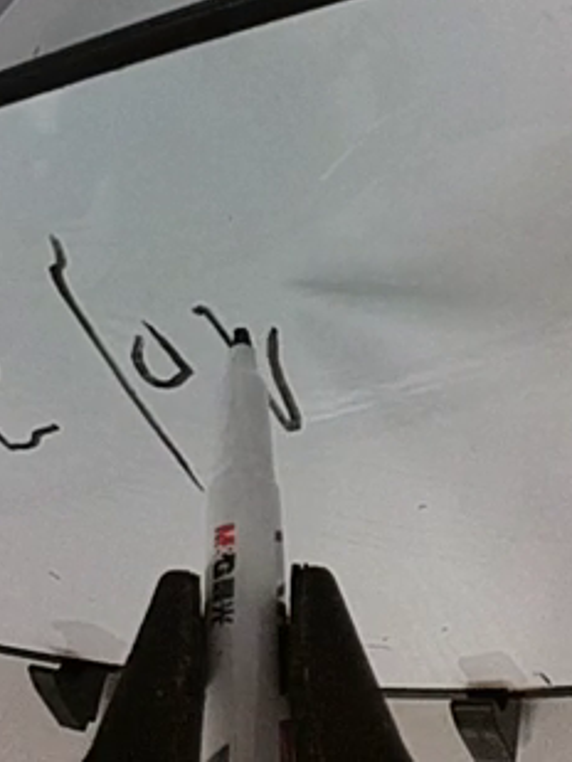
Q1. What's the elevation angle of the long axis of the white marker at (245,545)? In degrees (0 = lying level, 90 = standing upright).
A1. 29°

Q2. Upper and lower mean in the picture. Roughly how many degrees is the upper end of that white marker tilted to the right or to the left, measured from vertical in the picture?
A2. 1° right

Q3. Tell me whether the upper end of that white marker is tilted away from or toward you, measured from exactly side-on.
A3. away

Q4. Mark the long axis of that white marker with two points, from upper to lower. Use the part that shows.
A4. (249,329) and (241,761)

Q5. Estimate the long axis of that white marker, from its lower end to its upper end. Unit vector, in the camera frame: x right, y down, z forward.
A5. (-0.03, -0.51, 0.86)

